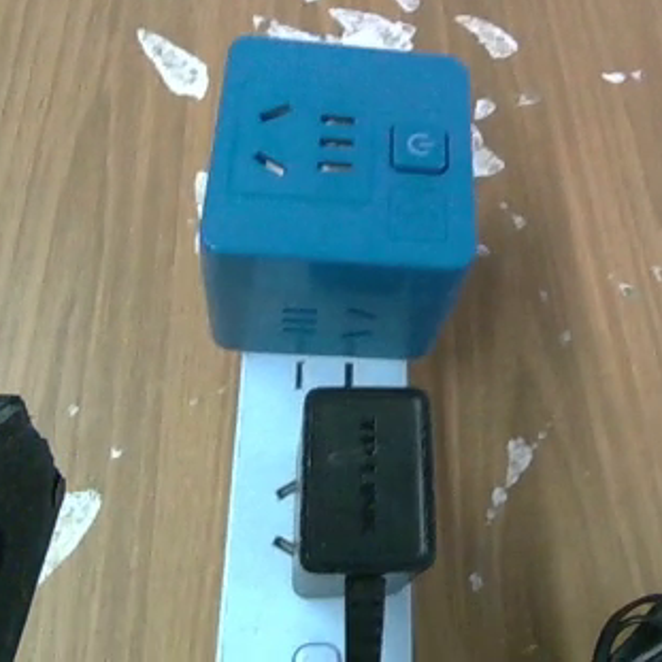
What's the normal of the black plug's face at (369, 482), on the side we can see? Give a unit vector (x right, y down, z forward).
(0.04, -0.34, -0.94)

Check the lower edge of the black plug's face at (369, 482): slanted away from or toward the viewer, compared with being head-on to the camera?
toward the viewer

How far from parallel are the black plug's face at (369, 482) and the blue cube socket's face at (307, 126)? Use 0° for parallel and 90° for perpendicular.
2°

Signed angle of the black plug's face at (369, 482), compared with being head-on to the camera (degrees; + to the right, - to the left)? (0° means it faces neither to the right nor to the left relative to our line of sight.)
4

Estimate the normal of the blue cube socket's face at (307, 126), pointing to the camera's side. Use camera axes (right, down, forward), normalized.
(0.06, -0.34, -0.94)

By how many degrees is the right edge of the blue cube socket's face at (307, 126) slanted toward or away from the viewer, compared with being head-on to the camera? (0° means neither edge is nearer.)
away from the viewer by 3°

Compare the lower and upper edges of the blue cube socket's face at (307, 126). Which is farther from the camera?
the upper edge

